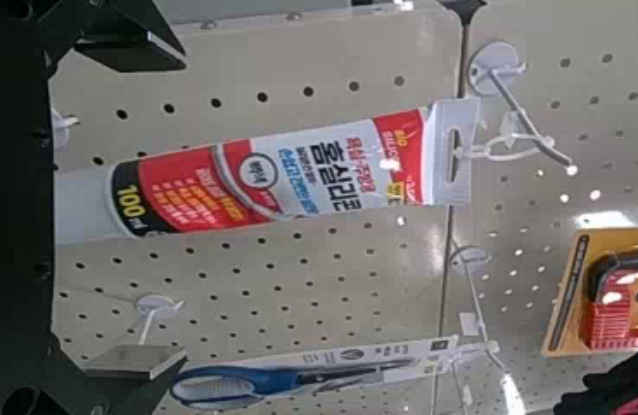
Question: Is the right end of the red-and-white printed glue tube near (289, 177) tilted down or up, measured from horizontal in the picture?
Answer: up

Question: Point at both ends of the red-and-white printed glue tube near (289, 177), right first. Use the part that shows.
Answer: (483, 148) and (49, 213)

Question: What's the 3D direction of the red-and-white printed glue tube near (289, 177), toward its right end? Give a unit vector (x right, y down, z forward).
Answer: (0.99, -0.16, -0.04)

